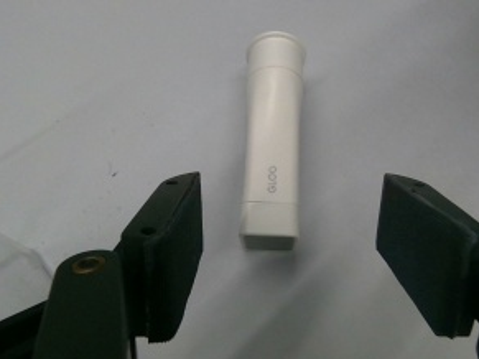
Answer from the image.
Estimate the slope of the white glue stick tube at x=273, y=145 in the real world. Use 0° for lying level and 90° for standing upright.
2 deg
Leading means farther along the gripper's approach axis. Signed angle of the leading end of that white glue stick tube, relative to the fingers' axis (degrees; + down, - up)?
-49
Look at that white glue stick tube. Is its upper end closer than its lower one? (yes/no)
No
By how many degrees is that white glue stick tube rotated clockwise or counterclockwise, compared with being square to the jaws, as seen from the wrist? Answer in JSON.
{"direction": "clockwise", "degrees": 4}
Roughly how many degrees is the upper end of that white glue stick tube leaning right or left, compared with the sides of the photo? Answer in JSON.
{"direction": "right", "degrees": 3}
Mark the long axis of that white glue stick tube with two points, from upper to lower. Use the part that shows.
x=278, y=32 and x=267, y=248
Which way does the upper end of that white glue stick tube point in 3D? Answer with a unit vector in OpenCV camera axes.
(0.08, -0.89, 0.44)
